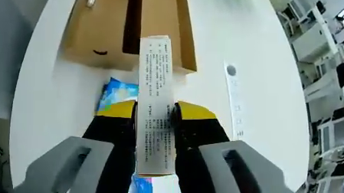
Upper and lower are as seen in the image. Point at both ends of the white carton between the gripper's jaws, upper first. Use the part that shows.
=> column 154, row 36 and column 155, row 176
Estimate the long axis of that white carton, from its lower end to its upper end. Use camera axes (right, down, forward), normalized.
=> x=-0.05, y=-0.97, z=0.23
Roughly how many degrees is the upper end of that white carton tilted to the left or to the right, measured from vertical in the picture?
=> 0 deg
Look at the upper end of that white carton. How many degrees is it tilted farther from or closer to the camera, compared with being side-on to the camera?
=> 12 deg farther from the camera
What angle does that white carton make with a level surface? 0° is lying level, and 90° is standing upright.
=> 3 deg
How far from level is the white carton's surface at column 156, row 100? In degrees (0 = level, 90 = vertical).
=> 16 deg
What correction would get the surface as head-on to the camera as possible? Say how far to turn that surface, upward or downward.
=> turn it 12 deg downward
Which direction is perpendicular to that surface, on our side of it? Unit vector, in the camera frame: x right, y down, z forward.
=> x=0.14, y=-0.24, z=-0.96
